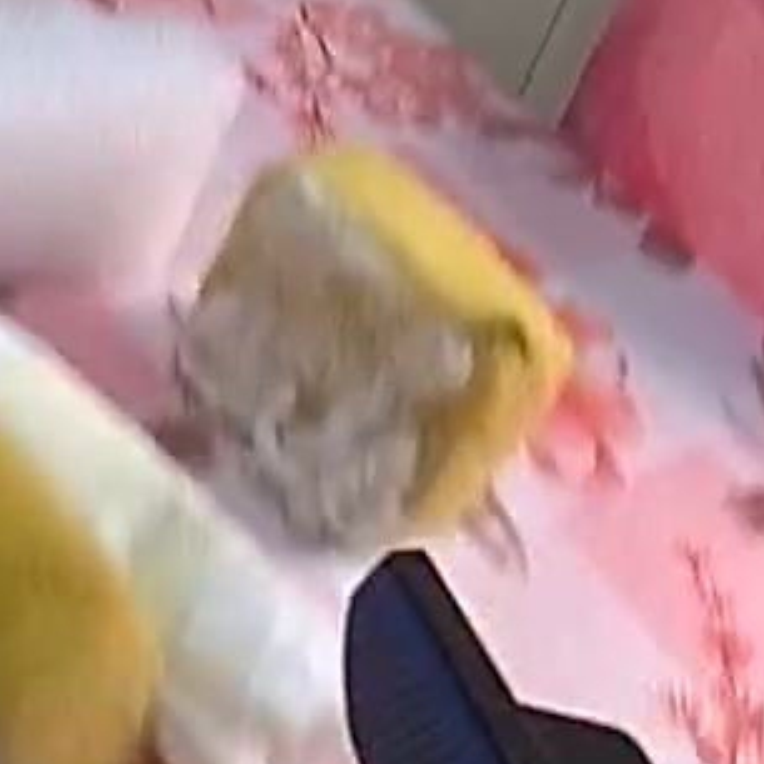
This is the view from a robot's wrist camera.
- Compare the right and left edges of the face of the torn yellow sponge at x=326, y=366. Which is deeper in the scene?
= left
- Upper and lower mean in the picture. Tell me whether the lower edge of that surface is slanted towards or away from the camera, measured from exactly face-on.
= away
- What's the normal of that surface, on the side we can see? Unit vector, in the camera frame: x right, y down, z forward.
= [-0.59, 0.20, -0.78]
